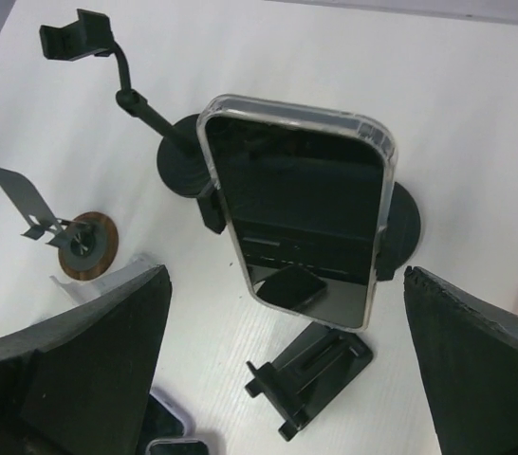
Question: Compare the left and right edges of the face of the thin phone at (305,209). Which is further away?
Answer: left

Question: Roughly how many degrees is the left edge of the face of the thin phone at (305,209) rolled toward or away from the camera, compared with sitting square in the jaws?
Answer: 18° away

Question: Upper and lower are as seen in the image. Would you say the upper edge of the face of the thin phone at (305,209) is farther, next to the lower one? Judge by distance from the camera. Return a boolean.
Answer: false

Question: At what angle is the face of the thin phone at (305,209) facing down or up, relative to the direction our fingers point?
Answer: 2° down

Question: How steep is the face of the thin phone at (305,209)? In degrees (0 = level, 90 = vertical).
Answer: 63°

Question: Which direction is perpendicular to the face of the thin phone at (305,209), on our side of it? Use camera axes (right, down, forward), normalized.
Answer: (-0.36, 0.75, -0.55)

